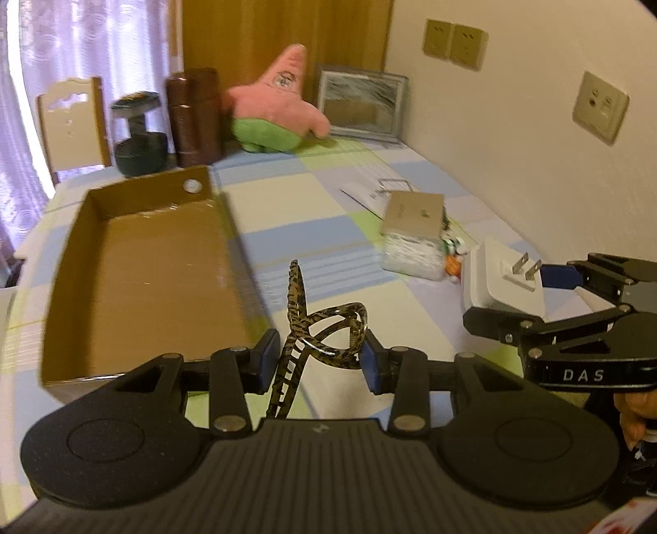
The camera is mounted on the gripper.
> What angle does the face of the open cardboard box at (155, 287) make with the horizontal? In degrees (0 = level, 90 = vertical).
1°
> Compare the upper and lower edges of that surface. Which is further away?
upper
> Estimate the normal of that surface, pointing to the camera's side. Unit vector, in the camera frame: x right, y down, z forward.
[0.12, -0.70, -0.70]
